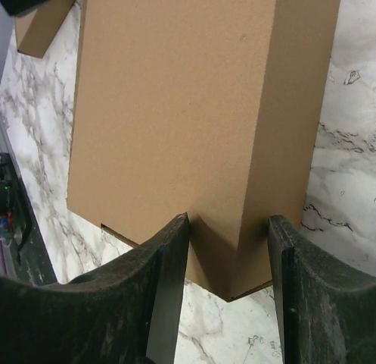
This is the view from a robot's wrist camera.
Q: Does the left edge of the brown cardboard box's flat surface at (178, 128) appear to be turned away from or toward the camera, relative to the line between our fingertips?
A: away from the camera
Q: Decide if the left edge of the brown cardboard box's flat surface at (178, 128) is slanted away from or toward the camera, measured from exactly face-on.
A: away from the camera
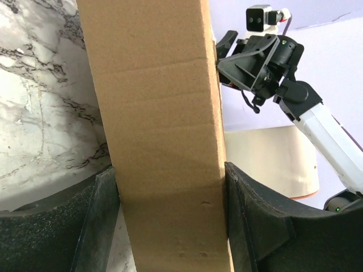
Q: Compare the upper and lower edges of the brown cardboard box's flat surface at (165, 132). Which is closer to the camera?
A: the upper edge
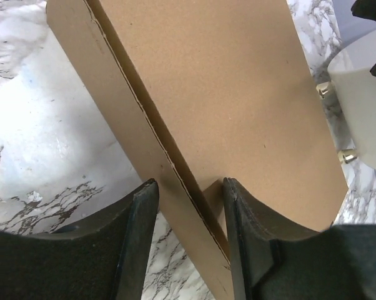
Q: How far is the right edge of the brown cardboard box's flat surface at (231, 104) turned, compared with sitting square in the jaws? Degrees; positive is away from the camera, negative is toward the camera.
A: 40
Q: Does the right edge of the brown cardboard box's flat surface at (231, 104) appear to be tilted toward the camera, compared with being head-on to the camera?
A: no
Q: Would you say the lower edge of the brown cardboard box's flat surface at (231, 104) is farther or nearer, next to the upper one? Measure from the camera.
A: nearer
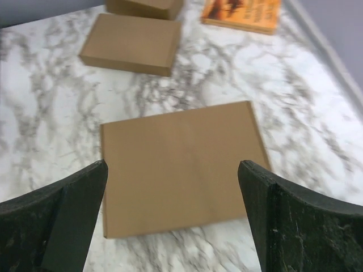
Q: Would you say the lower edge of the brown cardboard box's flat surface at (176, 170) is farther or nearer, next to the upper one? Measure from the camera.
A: nearer
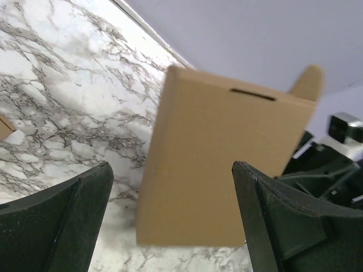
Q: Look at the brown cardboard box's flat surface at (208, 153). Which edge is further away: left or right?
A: the right edge
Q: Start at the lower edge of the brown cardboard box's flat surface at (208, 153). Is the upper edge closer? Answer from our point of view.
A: yes
